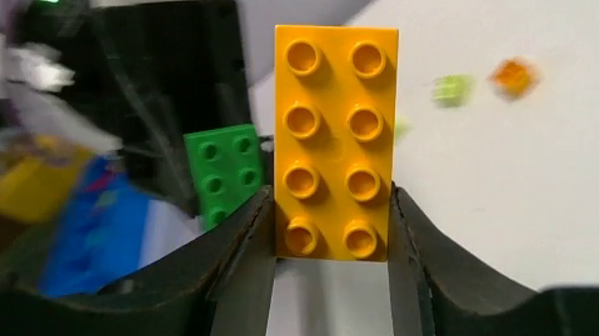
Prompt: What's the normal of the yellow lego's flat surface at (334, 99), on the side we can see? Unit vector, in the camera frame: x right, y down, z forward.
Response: (-0.13, 0.23, -0.97)

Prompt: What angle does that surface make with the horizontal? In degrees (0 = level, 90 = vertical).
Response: 57 degrees

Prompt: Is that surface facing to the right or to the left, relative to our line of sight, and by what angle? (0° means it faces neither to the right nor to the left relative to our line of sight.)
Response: left by 3 degrees

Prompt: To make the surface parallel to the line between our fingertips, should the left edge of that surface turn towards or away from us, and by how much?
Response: turn it towards us by 1 degree

